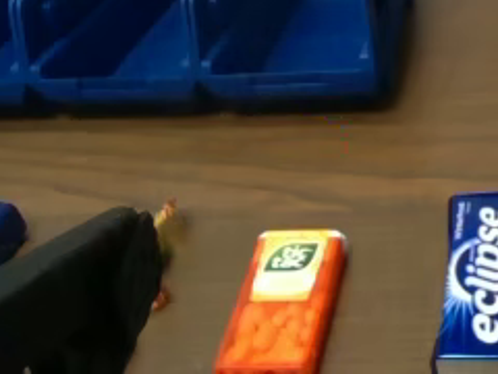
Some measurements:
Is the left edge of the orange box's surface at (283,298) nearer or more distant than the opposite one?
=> More distant
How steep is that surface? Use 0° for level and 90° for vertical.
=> 2°
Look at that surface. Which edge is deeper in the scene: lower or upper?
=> Upper
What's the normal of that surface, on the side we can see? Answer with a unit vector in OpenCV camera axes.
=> (-0.28, -0.68, -0.67)
